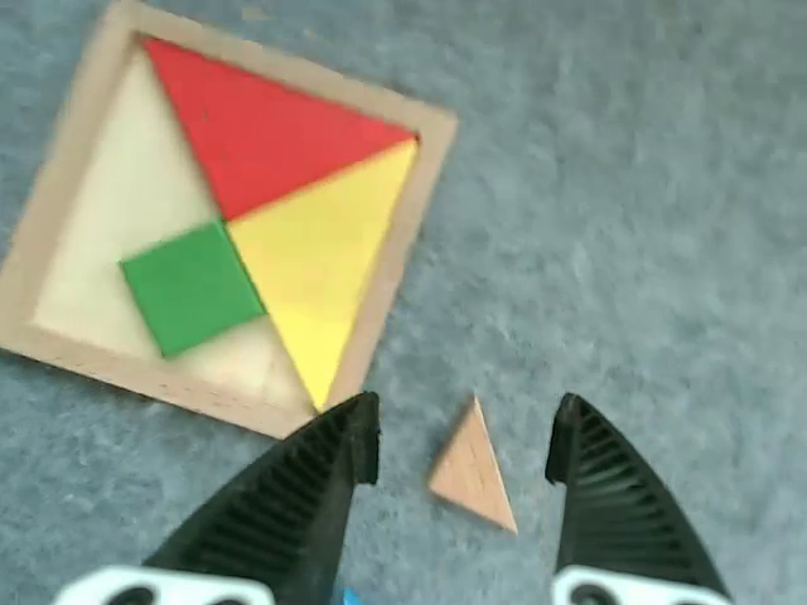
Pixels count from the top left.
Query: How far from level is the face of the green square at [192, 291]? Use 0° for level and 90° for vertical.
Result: 1°
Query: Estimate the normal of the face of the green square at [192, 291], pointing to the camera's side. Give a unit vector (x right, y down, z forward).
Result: [0.03, -0.05, -1.00]
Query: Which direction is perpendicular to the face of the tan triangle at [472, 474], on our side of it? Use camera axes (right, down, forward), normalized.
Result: [0.05, -0.03, -1.00]
